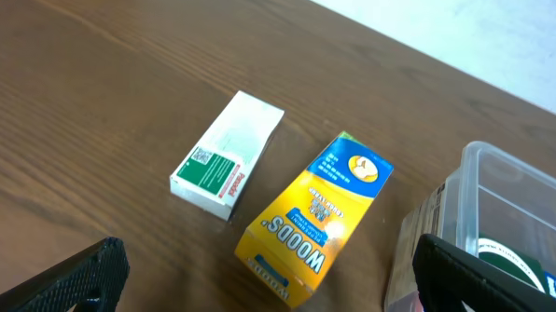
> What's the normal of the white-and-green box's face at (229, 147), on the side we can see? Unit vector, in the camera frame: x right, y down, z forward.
[0.25, -0.60, -0.76]
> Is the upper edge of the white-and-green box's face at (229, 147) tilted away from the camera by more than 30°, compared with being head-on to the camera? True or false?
true
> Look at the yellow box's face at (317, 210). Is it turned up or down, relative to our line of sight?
up
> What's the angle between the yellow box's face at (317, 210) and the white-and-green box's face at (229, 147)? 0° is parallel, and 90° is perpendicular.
2°
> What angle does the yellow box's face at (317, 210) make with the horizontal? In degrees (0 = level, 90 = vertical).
1°
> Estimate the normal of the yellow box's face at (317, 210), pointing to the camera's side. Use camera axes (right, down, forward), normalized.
[0.28, -0.60, -0.75]
